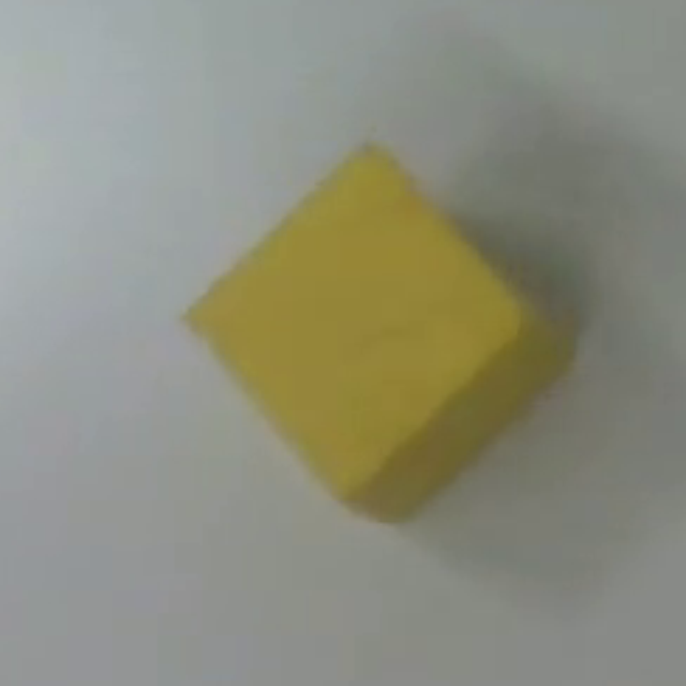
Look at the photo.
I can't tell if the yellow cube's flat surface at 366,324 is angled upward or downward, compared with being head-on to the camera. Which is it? up
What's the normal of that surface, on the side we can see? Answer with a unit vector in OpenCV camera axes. (-0.25, -0.20, -0.95)
